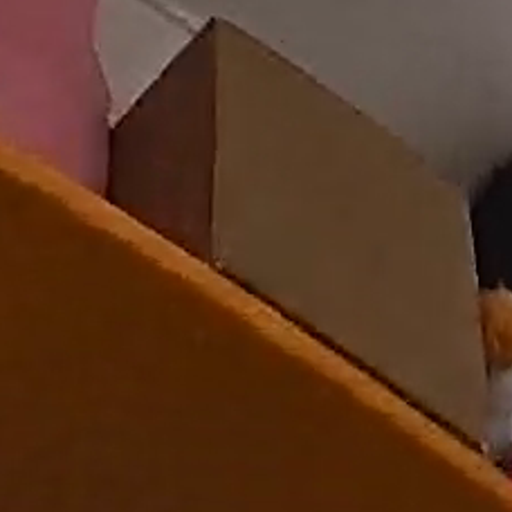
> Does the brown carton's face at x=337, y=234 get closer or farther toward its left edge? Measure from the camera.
closer
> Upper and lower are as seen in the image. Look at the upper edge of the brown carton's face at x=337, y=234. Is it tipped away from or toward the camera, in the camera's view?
away from the camera
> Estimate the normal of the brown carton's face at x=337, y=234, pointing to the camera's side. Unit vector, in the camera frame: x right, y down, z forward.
x=0.63, y=-0.55, z=-0.55
